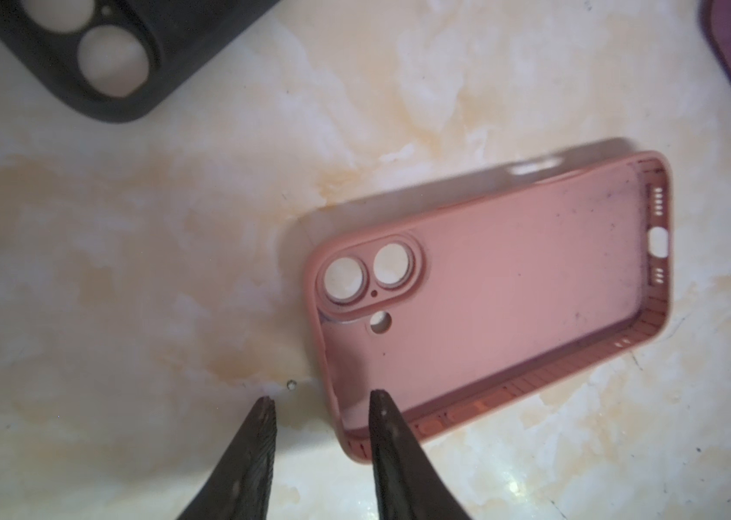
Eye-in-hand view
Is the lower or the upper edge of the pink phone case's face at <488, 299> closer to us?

Upper.

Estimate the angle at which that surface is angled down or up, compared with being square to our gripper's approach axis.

Up by 19 degrees.

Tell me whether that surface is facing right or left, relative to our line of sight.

Right.

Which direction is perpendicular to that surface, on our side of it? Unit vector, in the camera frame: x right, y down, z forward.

[0.37, 0.17, -0.91]

